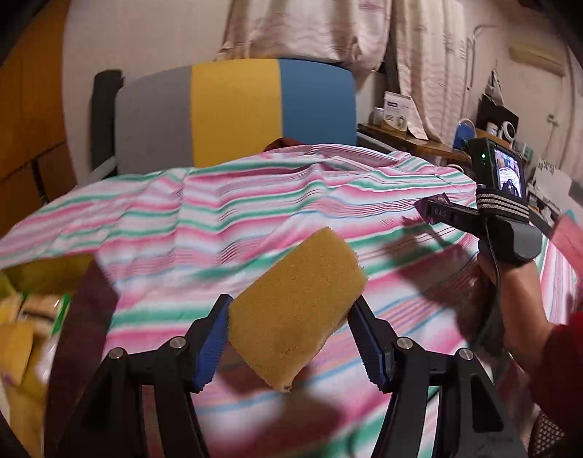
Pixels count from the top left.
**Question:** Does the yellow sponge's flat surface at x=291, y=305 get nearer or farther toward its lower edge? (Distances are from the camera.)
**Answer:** Nearer.

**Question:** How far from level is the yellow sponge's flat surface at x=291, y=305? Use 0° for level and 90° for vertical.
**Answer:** 22 degrees.

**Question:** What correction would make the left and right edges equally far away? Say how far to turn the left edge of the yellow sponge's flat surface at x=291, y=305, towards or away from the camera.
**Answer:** Turn it towards the camera by 4 degrees.

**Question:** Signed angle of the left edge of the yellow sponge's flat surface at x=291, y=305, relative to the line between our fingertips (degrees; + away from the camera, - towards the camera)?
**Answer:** 6

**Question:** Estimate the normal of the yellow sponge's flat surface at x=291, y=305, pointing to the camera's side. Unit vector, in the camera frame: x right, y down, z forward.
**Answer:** x=-0.08, y=-0.59, z=-0.80

